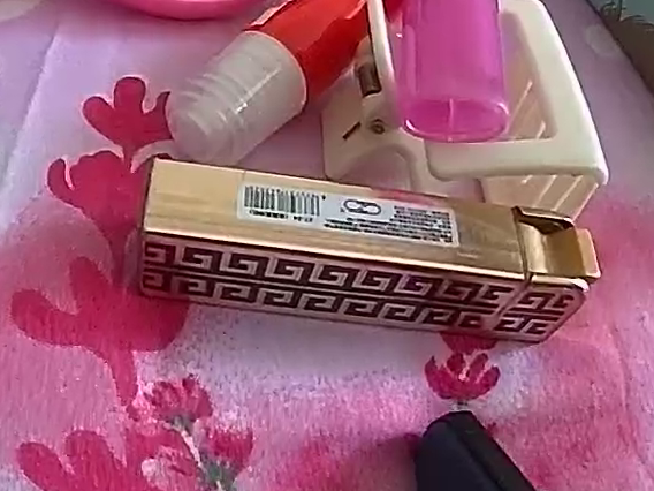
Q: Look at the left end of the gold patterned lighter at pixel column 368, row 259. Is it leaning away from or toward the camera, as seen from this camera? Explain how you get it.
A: Ends: left column 138, row 221; right column 596, row 296
Axis, right to left (right, down, forward): (-0.97, -0.16, -0.20)
Result: toward
